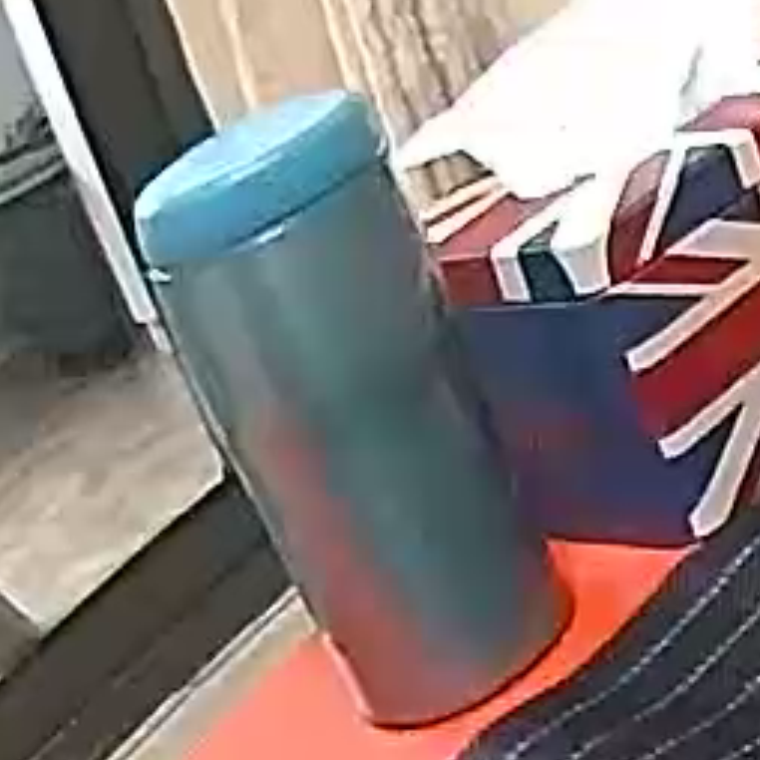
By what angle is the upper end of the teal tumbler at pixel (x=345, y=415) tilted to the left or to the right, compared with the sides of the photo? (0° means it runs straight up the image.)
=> 20° to the left.
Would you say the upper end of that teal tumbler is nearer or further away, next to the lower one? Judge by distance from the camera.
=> Nearer.
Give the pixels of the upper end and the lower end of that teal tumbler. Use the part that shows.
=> (x=244, y=120) and (x=462, y=708)
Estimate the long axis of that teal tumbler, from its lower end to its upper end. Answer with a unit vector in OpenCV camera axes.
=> x=-0.36, y=-0.88, z=-0.32
